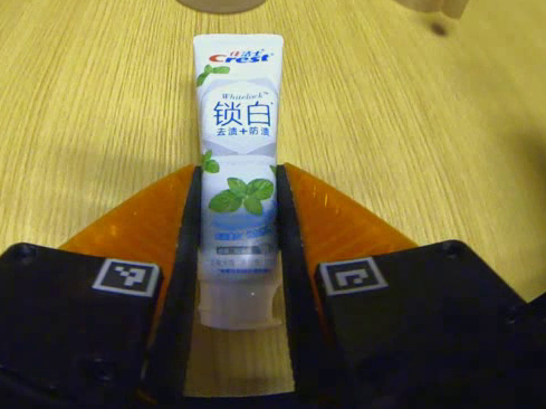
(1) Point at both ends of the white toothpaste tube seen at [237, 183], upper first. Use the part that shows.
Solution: [237, 34] and [238, 329]
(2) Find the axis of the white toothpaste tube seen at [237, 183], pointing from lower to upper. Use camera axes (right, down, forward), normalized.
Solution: [-0.02, -0.99, -0.10]
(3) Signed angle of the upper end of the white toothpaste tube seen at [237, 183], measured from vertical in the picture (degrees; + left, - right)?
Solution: 0
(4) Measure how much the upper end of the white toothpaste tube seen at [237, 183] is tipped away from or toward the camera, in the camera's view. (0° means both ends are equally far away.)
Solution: Toward the camera by 3 degrees
